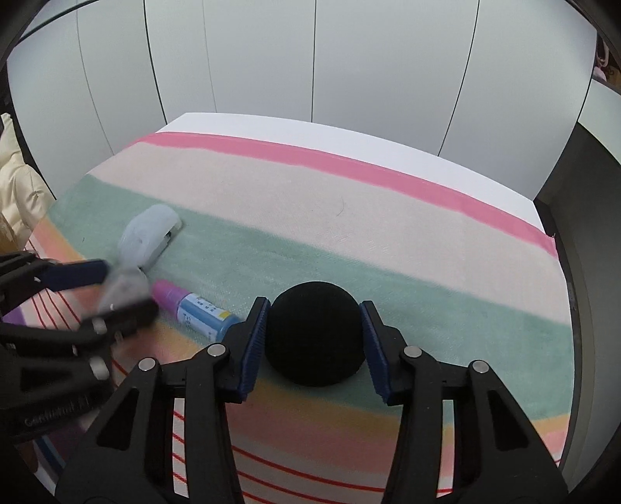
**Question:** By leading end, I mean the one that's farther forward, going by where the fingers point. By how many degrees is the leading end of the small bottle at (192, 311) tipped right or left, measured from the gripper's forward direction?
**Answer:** Left by 69 deg.

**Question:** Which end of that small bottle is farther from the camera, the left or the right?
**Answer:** Left.

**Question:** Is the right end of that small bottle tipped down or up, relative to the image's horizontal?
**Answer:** Down.

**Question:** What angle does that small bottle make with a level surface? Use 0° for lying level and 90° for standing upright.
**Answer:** 5 deg.

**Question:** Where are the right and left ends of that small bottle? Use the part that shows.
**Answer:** (233, 335) and (153, 285)

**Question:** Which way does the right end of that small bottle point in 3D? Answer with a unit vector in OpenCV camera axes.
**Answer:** x=0.92, y=0.29, z=-0.28

